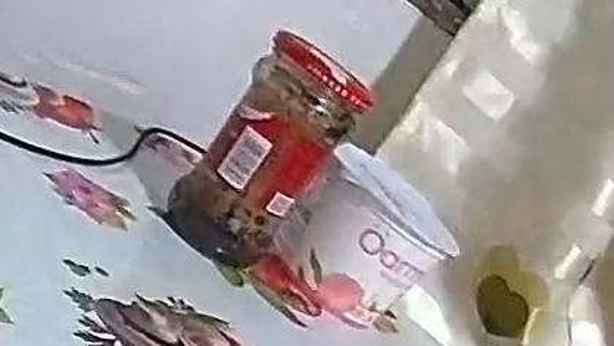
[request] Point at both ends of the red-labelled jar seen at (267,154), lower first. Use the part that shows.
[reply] (200,252) and (332,58)
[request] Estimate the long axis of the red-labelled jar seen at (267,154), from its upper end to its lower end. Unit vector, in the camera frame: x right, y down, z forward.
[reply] [-0.58, 0.79, 0.21]
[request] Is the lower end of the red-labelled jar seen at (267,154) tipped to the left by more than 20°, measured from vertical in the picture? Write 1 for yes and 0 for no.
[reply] 1
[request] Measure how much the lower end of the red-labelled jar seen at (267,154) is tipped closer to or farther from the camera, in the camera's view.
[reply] Farther from the camera by 13°.
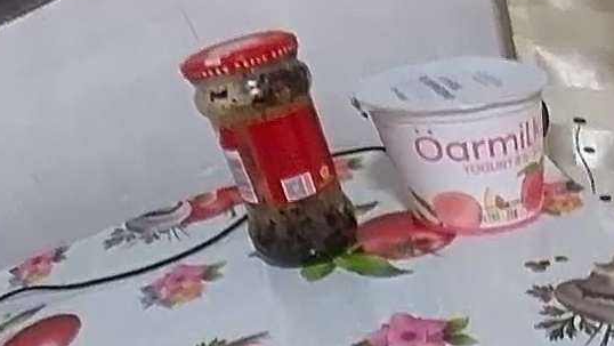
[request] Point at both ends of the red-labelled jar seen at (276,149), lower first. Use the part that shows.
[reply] (313,263) and (234,38)
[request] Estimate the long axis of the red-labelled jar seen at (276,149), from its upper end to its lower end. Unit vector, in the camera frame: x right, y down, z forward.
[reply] [0.24, 0.90, 0.36]
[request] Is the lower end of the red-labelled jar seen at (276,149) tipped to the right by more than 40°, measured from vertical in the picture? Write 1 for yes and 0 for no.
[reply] 0
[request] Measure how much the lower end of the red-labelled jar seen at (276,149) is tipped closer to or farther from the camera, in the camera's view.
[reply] Farther from the camera by 19°.
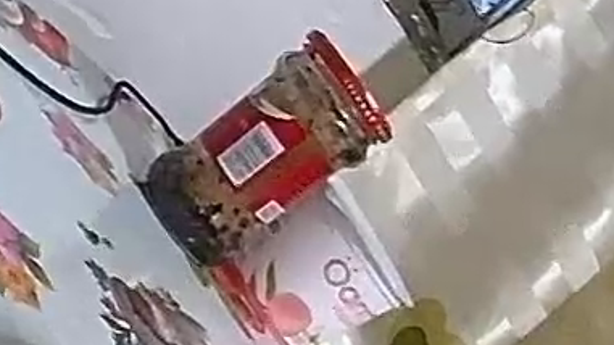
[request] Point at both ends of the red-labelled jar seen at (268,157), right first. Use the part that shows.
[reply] (363,79) and (171,235)
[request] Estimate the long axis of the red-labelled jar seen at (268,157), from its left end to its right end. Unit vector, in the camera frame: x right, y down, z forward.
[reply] [0.80, -0.59, -0.08]
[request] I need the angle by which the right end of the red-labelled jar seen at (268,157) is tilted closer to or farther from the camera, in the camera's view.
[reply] Closer to the camera by 6°.
